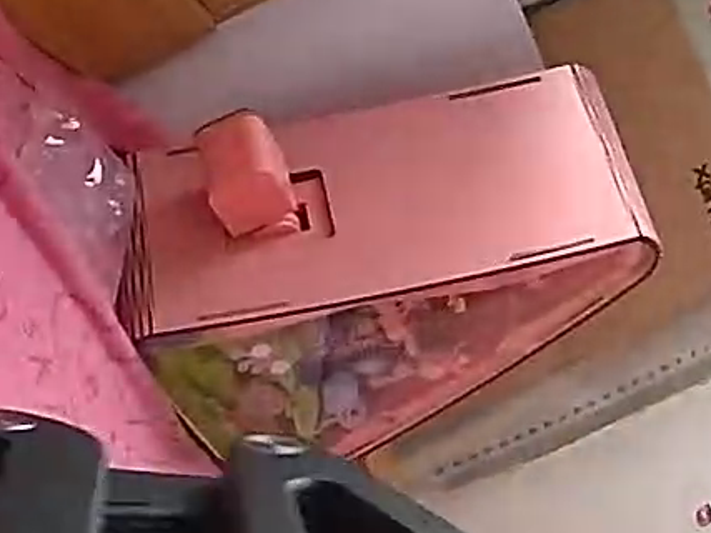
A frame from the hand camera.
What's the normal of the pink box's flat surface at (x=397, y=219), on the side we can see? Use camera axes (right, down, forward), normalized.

[0.00, -0.58, -0.81]

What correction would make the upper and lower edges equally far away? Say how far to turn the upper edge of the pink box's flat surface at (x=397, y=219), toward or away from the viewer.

turn it 37 degrees toward the viewer

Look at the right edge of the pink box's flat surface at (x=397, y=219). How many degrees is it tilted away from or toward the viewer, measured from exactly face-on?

1 degree away

